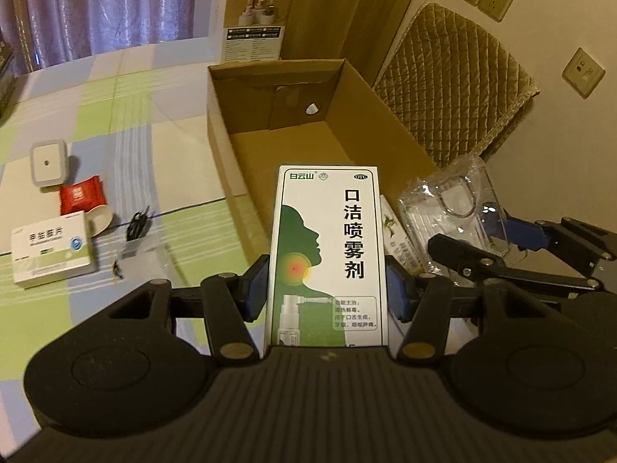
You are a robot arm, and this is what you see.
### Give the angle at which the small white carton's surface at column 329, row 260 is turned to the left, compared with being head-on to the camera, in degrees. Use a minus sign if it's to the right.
0

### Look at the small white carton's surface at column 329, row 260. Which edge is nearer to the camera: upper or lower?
the lower edge

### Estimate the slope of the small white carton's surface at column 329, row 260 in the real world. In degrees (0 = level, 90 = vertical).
17°

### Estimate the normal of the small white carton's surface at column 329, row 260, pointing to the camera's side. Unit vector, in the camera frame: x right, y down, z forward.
x=-0.06, y=-0.39, z=-0.92

